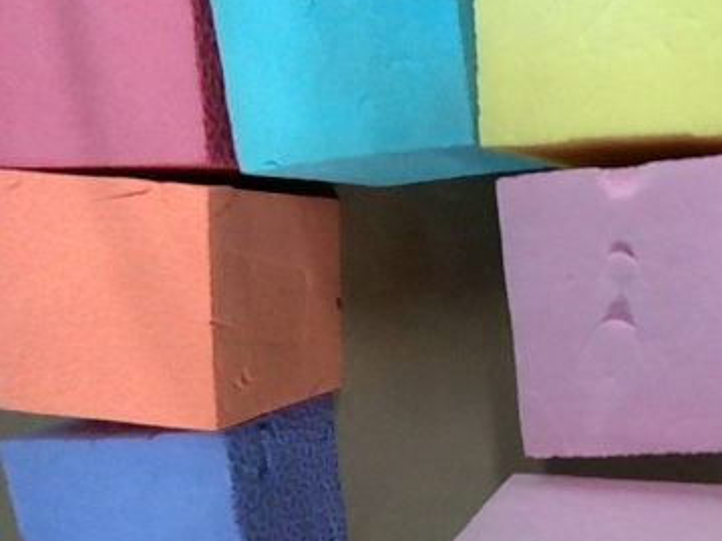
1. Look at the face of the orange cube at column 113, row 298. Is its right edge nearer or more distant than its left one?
nearer
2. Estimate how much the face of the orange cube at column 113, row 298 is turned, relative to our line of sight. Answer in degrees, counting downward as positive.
5
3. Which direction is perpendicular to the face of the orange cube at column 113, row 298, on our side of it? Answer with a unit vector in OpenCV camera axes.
[-0.46, 0.02, -0.89]
